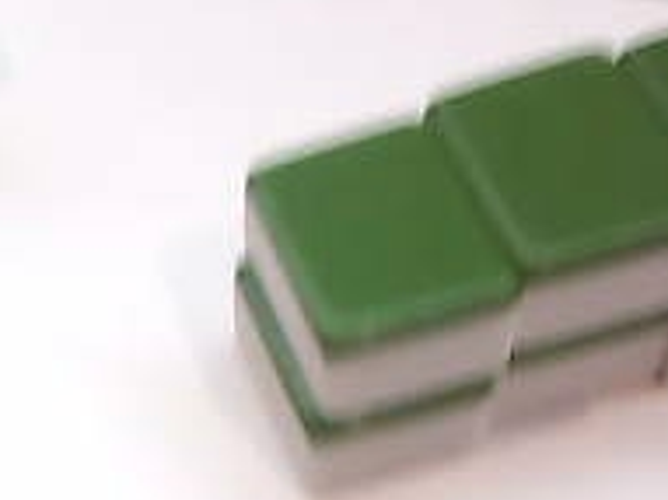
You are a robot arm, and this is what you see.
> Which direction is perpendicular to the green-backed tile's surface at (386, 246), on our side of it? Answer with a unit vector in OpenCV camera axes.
[-0.03, -0.65, -0.76]
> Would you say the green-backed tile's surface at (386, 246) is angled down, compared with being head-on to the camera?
Nope
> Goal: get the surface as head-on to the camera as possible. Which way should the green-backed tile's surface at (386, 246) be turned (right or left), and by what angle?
Turn it right by 1 degree
